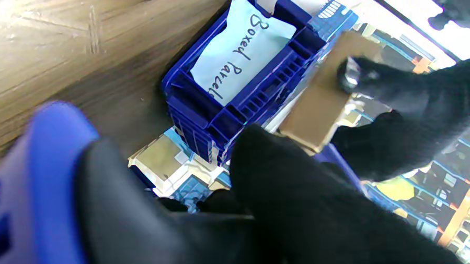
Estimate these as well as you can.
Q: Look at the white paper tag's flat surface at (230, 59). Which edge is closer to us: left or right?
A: left
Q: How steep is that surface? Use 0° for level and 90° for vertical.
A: 84°
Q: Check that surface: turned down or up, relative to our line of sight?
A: up
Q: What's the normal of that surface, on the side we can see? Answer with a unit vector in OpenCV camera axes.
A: [0.17, -0.17, -0.97]
